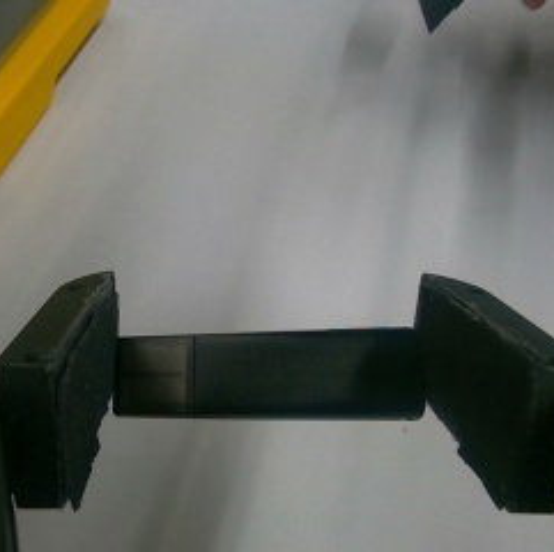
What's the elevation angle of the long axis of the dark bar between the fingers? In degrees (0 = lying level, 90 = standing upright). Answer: 7°.
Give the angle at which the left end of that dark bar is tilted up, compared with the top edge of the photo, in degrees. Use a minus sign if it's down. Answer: 0
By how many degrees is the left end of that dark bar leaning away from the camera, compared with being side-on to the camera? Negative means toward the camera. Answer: -2
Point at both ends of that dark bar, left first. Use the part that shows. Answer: (114, 377) and (423, 377)
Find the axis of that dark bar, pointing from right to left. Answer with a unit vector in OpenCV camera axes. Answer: x=-1.00, y=0.01, z=-0.06
